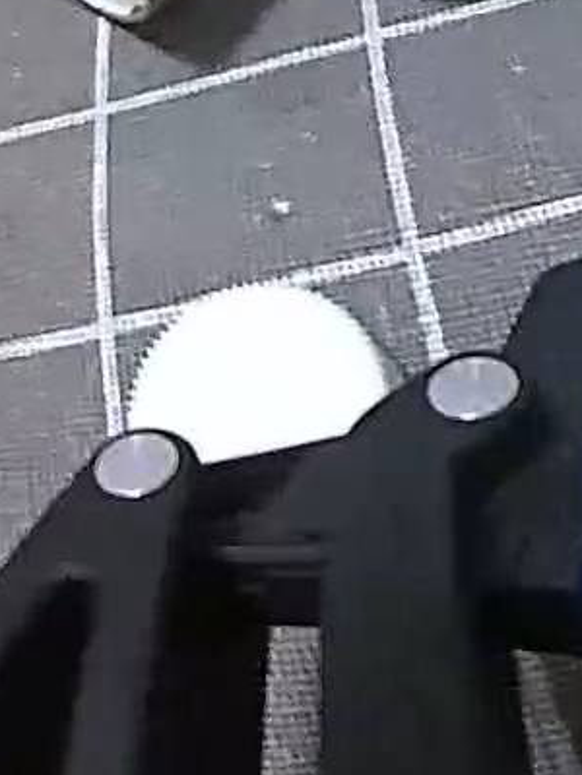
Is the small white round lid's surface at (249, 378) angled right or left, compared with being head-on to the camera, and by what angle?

27° left

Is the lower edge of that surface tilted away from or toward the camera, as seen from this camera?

toward

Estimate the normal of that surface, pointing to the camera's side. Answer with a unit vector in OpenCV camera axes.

(-0.39, -0.35, -0.85)

